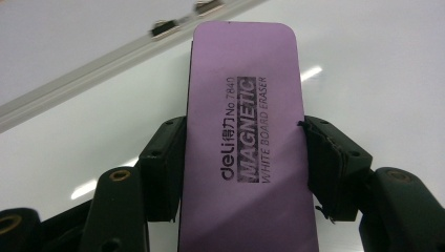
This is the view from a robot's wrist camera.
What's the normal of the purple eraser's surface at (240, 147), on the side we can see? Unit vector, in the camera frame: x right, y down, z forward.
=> x=0.02, y=-0.32, z=-0.95
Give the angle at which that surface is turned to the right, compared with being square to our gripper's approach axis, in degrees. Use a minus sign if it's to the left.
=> 2
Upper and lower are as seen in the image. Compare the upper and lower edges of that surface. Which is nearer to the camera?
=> Lower
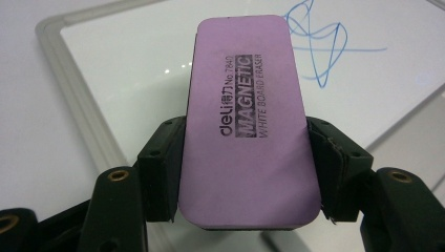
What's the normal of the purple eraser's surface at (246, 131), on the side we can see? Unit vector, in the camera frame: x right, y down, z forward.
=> x=-0.02, y=-0.42, z=-0.91
